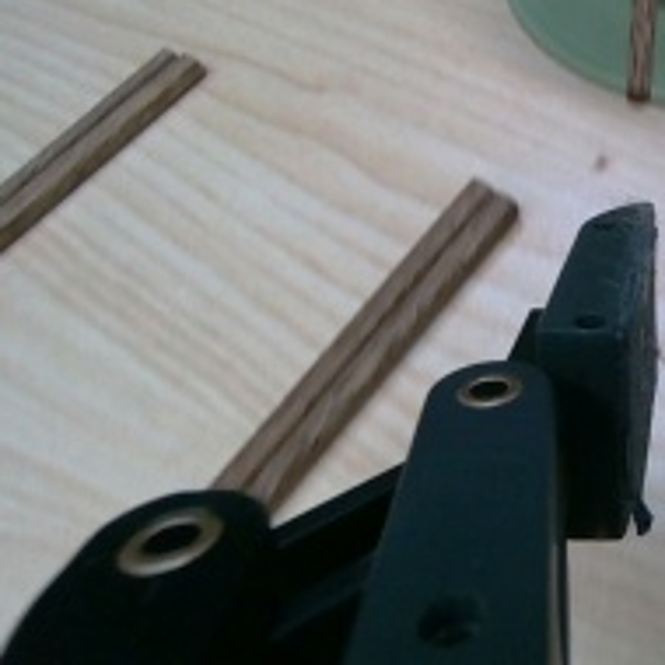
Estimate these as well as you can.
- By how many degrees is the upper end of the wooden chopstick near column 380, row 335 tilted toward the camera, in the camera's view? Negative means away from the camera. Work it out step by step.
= Ends: upper column 501, row 192; lower column 239, row 503
Axis, lower to upper (right, down, forward): x=0.62, y=-0.78, z=0.11
Result: -8
